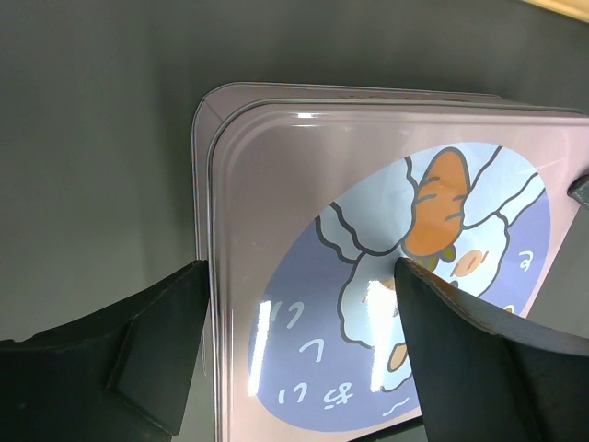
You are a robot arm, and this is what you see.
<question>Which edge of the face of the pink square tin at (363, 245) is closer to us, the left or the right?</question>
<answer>the left edge</answer>
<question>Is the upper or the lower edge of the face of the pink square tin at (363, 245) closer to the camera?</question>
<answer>the upper edge</answer>
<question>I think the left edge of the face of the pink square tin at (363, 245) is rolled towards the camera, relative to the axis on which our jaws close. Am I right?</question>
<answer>yep</answer>
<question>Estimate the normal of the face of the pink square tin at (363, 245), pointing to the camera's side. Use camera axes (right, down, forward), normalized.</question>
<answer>x=0.34, y=0.44, z=-0.83</answer>
